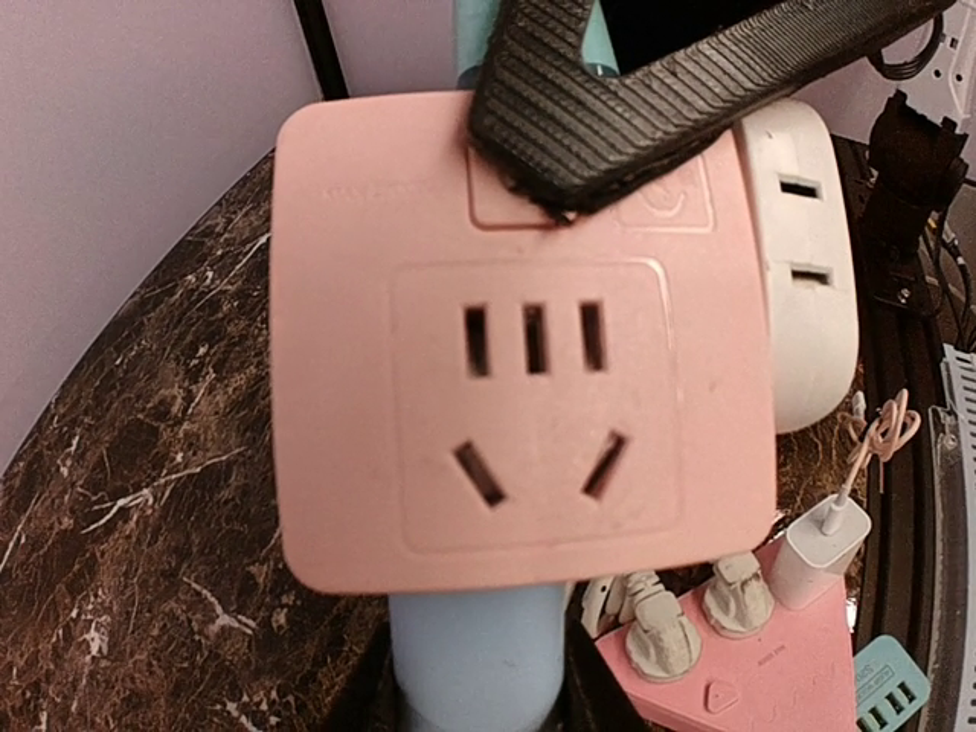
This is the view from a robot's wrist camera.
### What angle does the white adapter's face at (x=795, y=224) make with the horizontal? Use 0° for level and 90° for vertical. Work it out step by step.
Normal (right, down, forward): x=0.04, y=-0.03, z=-1.00
Up: x=-0.12, y=-0.60, z=-0.79
Result: 36 degrees

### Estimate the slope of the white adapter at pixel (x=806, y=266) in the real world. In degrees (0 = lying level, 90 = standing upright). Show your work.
Ends: upper (x=775, y=102); lower (x=816, y=432)
Axis, lower to upper (right, down, forward): x=-0.07, y=-1.00, z=-0.01
Up: x=-0.12, y=-0.60, z=-0.79
Result: 38 degrees

